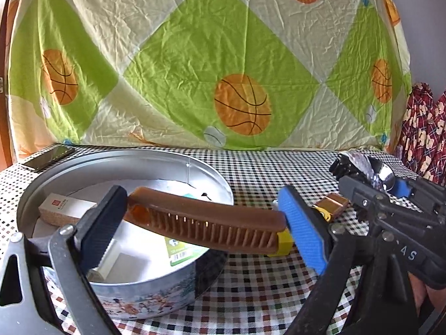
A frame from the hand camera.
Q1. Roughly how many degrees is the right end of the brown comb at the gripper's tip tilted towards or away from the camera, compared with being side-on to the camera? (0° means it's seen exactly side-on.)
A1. Towards the camera by 5°

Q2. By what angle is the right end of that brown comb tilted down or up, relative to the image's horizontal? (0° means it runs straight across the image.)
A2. Down by 12°

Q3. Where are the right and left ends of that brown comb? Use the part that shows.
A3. 294,237 and 127,202

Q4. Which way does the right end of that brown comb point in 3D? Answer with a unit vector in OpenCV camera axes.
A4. x=0.98, y=0.18, z=-0.07

